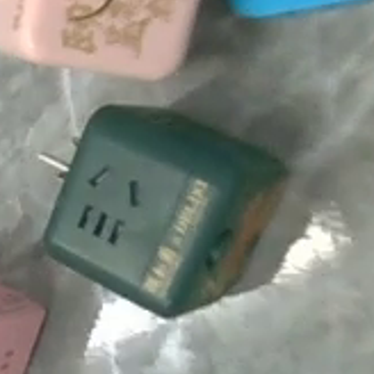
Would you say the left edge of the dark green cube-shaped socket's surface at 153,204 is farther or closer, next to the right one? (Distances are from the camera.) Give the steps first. Normal (right, down, forward): [-0.37, -0.02, -0.93]
Result: farther
